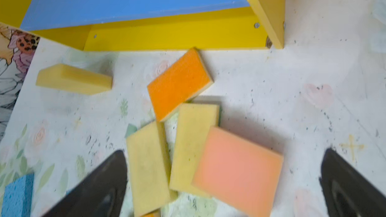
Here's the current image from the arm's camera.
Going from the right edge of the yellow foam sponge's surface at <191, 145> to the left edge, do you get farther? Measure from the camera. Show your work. Normal (right, down, forward): x=-0.54, y=-0.05, z=-0.84
Result: Yes
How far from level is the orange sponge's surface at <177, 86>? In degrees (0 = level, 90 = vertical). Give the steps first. Normal (right, down, forward): x=-0.53, y=-0.06, z=-0.84
Up: x=-0.53, y=-0.10, z=-0.84
Result: 2°
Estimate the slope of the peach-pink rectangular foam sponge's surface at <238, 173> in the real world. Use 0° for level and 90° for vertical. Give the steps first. Normal (right, down, forward): x=-0.35, y=-0.04, z=-0.94
Up: x=-0.53, y=-0.10, z=-0.84
Result: 13°
